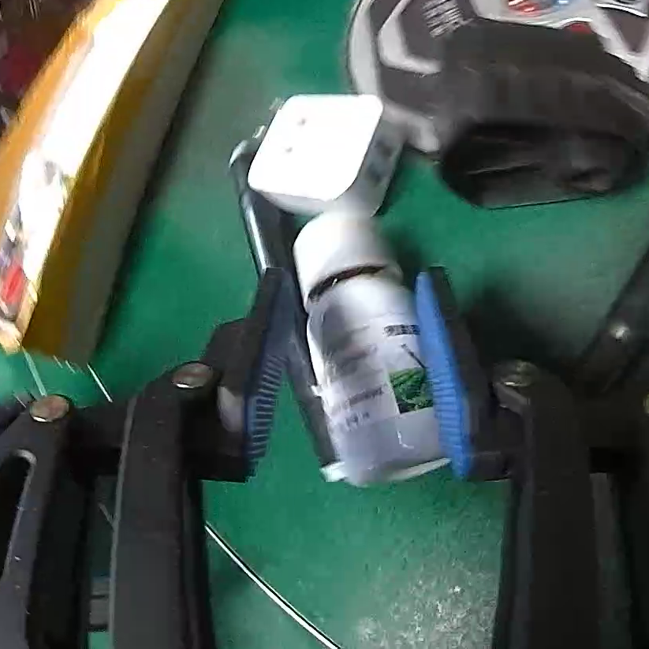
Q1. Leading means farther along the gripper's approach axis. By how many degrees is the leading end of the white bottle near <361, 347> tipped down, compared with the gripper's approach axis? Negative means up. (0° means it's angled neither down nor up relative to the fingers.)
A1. -33

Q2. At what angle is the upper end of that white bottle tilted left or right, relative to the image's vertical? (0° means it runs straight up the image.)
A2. 13° left

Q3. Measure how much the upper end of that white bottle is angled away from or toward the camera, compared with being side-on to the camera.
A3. 21° away

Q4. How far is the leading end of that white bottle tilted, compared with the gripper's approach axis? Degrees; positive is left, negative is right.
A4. 13

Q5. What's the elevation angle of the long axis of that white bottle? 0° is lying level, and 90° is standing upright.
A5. 1°

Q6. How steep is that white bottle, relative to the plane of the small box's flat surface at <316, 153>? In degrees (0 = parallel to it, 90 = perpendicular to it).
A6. 3°

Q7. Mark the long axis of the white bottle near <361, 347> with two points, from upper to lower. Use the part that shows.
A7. <332, 211> and <393, 480>

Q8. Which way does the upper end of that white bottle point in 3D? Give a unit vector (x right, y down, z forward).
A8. [-0.16, -0.91, 0.38]

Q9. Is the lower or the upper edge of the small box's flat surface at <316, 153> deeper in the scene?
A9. Upper

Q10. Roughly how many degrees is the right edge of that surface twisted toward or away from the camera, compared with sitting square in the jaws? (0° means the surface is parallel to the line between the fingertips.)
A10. 25° toward

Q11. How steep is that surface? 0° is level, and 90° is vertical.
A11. 4°

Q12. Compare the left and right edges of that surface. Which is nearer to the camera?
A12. Right

